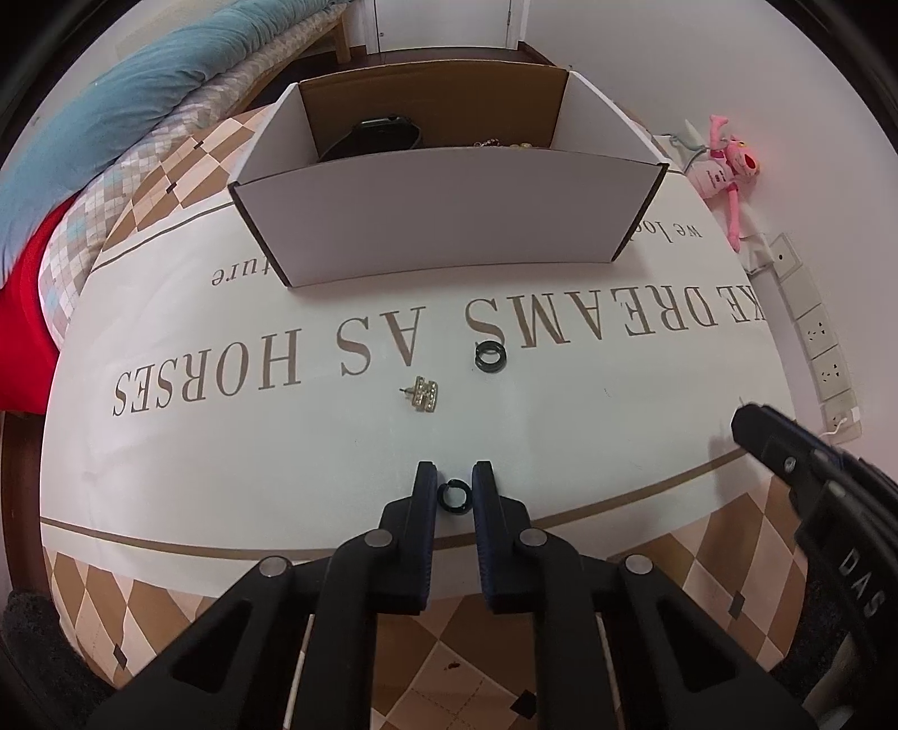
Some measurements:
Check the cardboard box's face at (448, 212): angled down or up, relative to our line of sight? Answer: Down.
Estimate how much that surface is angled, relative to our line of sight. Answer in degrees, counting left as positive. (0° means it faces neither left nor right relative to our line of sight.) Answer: -9
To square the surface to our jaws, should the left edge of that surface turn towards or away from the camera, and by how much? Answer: Turn it 7° away from the camera.
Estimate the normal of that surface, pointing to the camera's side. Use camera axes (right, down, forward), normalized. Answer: (0.11, 0.92, -0.37)
